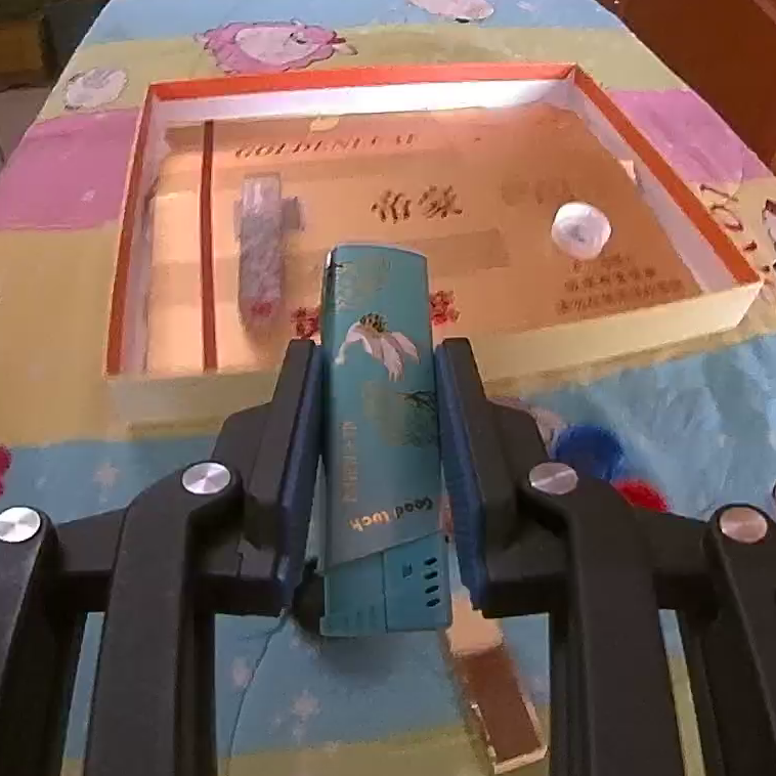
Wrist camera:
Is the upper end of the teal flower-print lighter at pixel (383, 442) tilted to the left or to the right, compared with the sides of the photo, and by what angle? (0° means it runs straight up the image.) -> 1 deg to the left
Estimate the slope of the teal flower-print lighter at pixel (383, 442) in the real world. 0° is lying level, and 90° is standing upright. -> 18 deg
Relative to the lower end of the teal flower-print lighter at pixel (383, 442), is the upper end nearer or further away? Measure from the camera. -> further away
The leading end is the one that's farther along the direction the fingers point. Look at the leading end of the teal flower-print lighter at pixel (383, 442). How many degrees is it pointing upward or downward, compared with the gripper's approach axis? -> 41 deg upward
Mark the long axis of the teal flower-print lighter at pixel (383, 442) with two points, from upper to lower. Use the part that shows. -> (378, 244) and (388, 637)
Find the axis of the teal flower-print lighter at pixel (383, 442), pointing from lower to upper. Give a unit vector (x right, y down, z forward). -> (-0.03, -0.96, 0.27)
